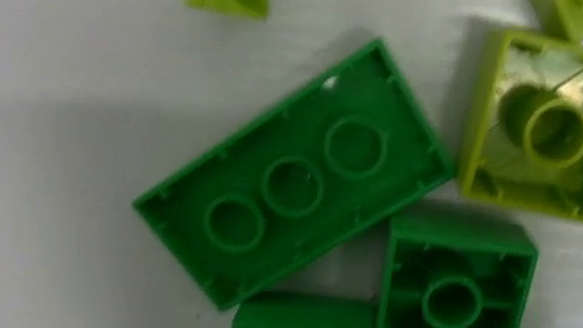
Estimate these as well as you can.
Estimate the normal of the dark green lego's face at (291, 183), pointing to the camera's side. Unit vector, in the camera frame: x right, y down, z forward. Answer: x=-0.16, y=0.21, z=-0.96
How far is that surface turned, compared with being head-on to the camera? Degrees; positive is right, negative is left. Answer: -10
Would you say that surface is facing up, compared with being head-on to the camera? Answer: No.
